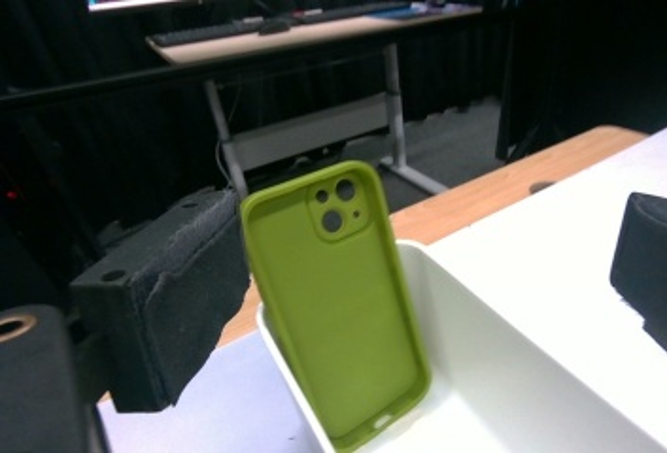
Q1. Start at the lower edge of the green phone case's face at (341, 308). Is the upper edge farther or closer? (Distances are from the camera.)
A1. Closer

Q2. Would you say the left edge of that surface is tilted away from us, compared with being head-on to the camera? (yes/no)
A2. No

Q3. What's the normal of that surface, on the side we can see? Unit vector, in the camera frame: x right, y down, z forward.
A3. [0.40, 0.13, -0.91]

